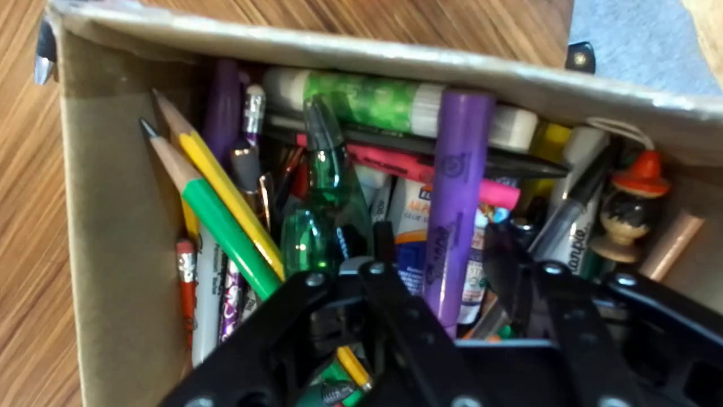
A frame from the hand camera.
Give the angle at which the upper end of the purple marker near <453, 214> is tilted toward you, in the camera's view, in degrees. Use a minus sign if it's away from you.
20

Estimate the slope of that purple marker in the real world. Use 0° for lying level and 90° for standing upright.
2°

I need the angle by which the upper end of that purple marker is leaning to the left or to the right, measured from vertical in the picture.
To the right by 6°

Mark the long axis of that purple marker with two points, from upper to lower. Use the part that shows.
<466, 91> and <440, 337>

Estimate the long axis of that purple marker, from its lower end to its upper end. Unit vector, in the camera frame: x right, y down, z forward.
(0.03, -0.95, -0.30)

